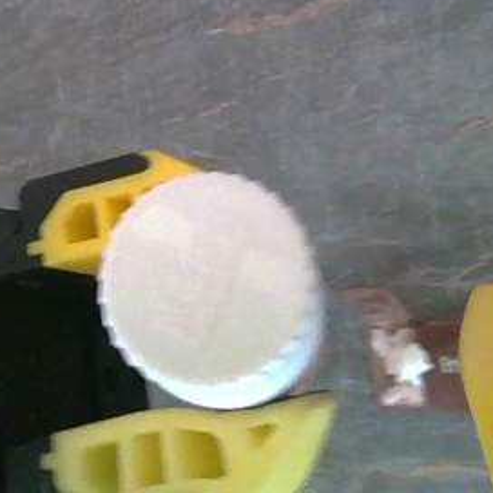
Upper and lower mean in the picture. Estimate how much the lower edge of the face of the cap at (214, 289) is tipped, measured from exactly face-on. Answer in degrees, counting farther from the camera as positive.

-11

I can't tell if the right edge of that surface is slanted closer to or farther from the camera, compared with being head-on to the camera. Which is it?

Closer.

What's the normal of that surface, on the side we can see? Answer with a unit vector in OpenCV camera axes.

(-0.11, -0.25, -0.96)

